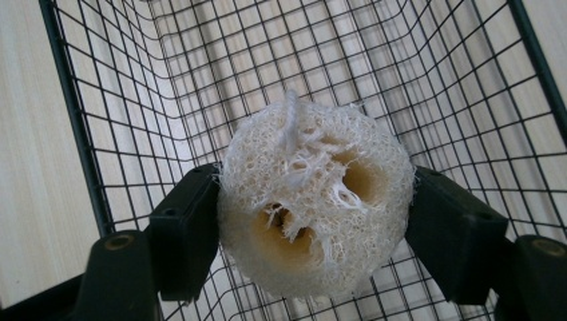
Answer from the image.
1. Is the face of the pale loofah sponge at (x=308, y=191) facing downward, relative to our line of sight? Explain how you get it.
Normal (right, down, forward): [0.02, 0.16, -0.99]
Result: yes
